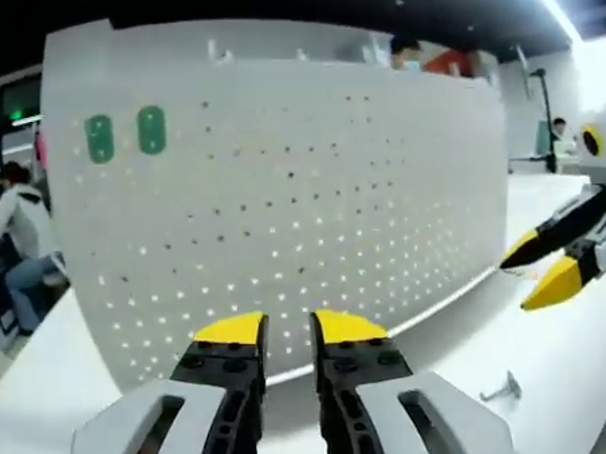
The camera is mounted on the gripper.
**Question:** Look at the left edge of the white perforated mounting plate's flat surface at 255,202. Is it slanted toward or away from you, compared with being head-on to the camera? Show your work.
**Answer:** Normal (right, down, forward): (0.40, 0.20, -0.89)
Result: Toward

